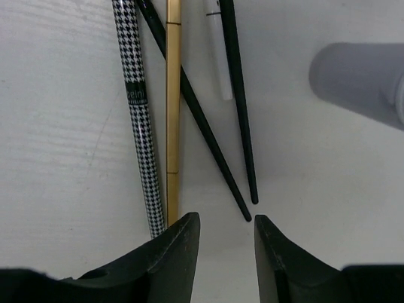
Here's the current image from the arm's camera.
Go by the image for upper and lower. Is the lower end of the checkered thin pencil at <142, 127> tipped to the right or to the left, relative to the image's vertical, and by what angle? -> 8° right
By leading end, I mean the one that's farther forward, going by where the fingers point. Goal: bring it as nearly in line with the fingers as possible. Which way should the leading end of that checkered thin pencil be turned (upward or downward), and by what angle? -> turn it 67° down
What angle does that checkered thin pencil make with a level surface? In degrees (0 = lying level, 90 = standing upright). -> 1°
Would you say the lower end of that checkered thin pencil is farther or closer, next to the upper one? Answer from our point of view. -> farther
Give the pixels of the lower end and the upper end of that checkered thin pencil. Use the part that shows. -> <159, 236> and <123, 0>
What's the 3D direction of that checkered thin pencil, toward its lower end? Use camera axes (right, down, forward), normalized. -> (0.05, 0.93, 0.36)
